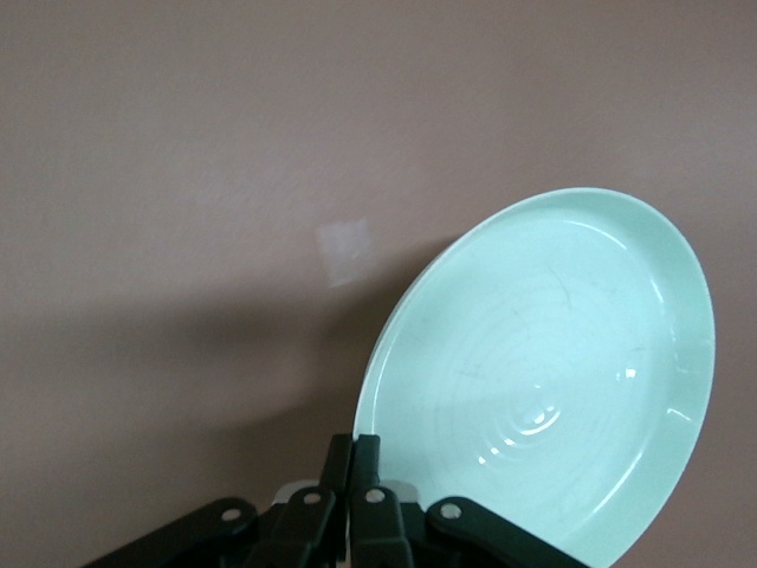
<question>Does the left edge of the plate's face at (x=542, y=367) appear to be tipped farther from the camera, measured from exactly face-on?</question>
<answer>No</answer>
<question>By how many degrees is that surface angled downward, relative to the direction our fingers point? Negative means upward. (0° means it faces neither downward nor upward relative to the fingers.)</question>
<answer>7</answer>
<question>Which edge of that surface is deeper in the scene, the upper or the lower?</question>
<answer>Lower</answer>
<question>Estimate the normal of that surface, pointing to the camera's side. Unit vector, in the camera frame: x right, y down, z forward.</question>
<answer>(0.30, 0.18, -0.93)</answer>
